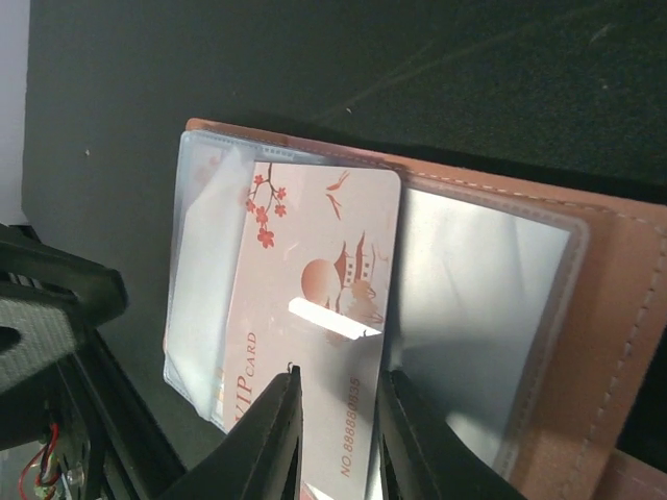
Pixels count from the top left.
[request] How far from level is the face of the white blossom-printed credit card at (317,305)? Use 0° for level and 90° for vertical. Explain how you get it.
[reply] Normal (right, down, forward): [-0.62, 0.03, -0.78]
Up: [-0.70, 0.02, -0.72]
Result: 6°
